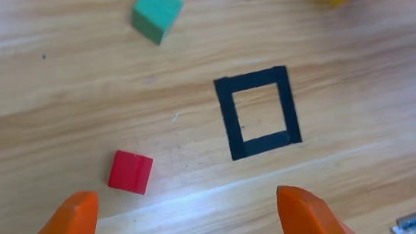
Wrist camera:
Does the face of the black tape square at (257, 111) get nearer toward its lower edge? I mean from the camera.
Yes

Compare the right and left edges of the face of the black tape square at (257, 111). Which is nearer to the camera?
Left

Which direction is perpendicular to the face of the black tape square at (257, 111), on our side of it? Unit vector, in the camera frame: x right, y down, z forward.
[0.30, -0.18, -0.94]

